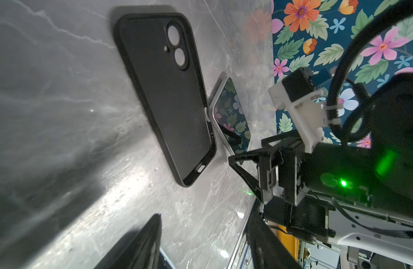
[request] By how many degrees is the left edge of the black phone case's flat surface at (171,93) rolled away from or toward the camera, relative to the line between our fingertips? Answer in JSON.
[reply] {"direction": "toward", "degrees": 54}
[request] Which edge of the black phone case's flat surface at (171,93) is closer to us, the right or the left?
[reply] the left edge
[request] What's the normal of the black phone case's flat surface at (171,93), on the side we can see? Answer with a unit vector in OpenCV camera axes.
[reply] [0.82, 0.07, -0.57]
